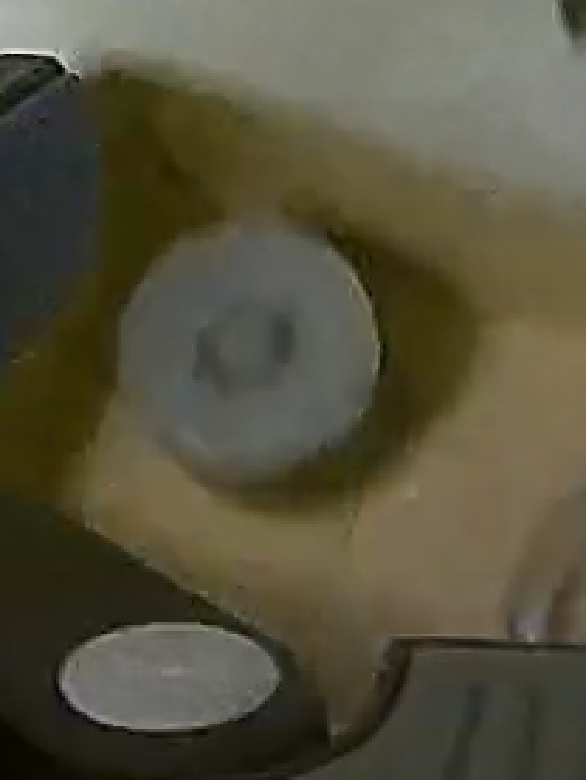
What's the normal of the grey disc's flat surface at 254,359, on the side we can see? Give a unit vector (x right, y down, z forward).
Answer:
[-0.28, -0.28, -0.92]
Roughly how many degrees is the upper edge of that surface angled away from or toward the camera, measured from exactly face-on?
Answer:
Away by 18 deg
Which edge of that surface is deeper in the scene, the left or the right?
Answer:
Left
